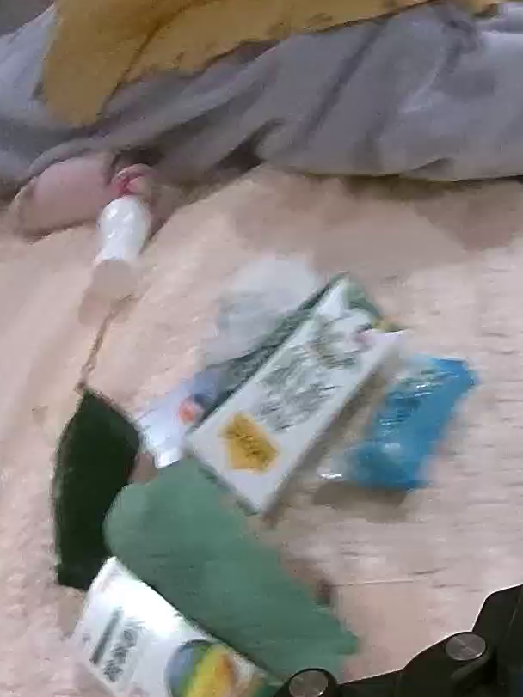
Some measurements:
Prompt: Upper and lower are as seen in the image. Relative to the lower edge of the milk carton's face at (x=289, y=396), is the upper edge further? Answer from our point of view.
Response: Yep

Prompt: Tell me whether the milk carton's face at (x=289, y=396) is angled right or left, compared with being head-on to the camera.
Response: Right

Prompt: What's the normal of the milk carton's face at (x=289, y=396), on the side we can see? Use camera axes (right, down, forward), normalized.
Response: x=0.16, y=-0.35, z=-0.92

